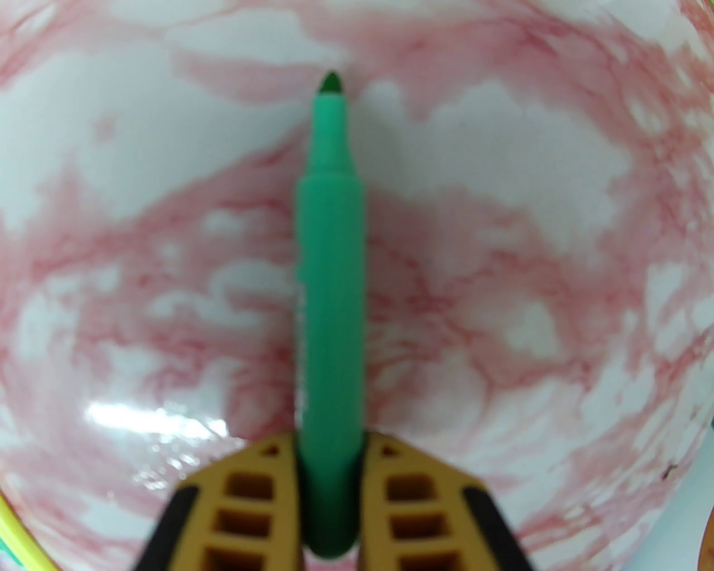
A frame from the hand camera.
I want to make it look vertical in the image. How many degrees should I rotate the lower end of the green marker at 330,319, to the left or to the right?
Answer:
0 degrees
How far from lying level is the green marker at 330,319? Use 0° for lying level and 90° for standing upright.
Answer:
12 degrees
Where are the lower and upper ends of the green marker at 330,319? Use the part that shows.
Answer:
331,558 and 332,73
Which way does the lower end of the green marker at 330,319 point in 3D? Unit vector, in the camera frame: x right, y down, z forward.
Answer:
[0.00, 1.00, 0.00]
